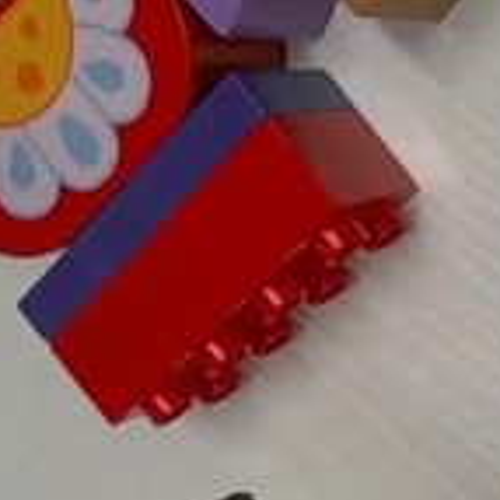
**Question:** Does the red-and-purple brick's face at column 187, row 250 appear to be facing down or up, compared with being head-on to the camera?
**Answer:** down

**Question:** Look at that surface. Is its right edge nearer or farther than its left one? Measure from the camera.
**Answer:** nearer

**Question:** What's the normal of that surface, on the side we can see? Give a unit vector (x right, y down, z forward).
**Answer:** (-0.51, 0.15, -0.85)

